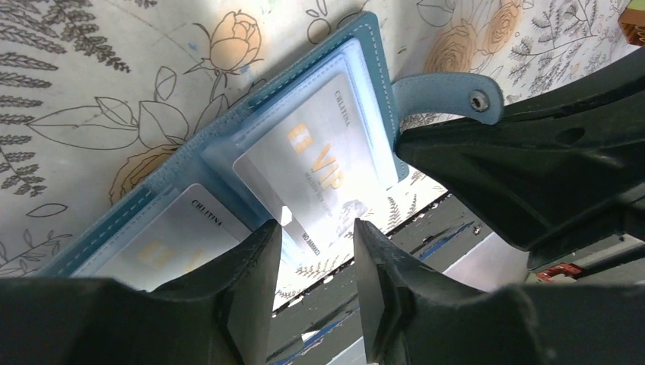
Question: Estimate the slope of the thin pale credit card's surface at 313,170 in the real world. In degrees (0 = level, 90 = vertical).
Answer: 5°

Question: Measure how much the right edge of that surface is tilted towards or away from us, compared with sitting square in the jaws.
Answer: 39° away from us

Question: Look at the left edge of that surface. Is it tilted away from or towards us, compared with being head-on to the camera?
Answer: towards us

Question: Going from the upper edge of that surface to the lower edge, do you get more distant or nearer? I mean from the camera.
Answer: more distant

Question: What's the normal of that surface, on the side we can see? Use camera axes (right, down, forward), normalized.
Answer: [0.62, 0.48, -0.62]

